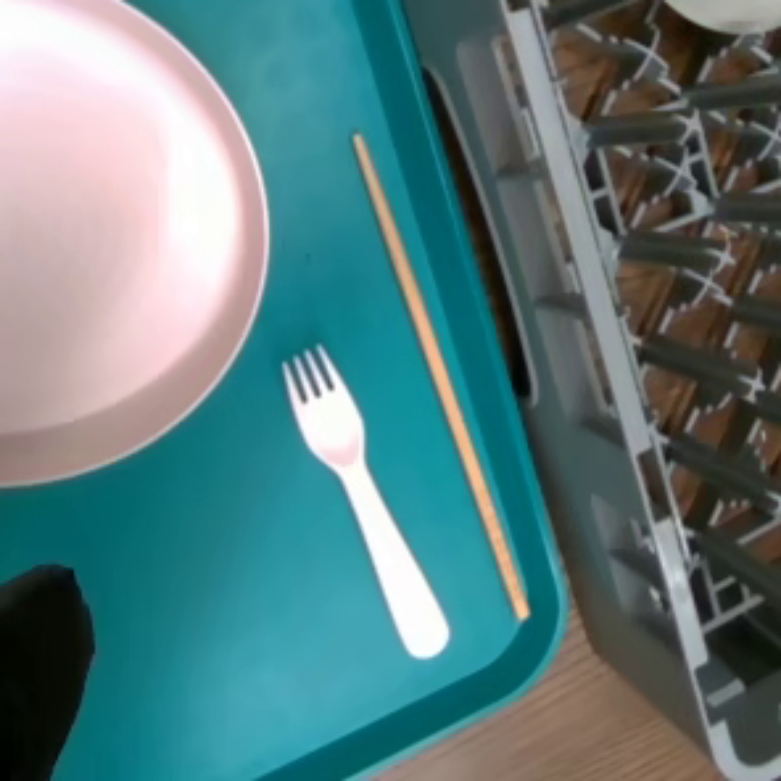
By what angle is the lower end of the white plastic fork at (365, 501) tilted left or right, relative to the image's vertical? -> right by 24 degrees
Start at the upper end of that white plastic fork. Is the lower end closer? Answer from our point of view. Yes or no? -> no
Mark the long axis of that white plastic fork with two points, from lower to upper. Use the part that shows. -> (434, 655) and (299, 354)
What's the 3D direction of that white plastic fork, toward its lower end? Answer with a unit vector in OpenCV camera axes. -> x=0.37, y=0.88, z=0.30
